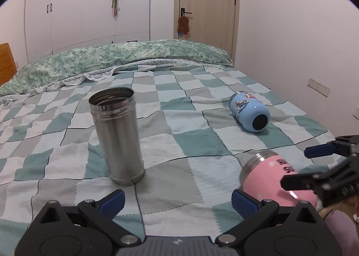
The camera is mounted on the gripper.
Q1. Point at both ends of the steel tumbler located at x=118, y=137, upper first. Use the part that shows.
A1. x=111, y=88 and x=129, y=185

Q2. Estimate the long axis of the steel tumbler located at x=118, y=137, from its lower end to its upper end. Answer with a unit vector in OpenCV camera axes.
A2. (0.04, -0.86, -0.51)

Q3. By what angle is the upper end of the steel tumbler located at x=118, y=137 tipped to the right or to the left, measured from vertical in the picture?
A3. left by 11 degrees

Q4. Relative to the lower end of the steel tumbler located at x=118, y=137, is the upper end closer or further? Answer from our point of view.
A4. closer

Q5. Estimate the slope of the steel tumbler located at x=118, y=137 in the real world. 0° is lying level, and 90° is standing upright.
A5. 88 degrees

